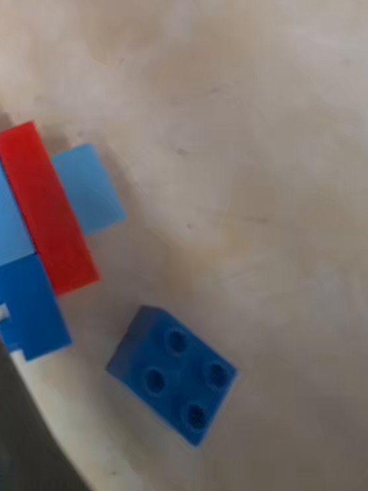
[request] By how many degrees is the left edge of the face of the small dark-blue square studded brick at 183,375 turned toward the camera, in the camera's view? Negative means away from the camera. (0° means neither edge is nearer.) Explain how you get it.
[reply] Normal (right, down, forward): [0.38, -0.14, -0.91]
Result: 21
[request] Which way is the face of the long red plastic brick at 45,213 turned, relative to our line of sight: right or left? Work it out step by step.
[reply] Normal (right, down, forward): [0.42, -0.09, -0.90]
Result: Right
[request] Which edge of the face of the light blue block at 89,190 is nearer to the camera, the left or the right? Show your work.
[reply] Normal (right, down, forward): [0.42, -0.08, -0.90]
Result: Left
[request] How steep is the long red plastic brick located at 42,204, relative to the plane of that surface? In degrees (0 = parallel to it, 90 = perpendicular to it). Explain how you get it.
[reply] Ends: upper 10,128; lower 78,288
Axis, lower to upper (right, down, forward): [-0.39, -0.91, -0.09]
Other normal: [0.42, -0.08, -0.90]
Result: 1 degree
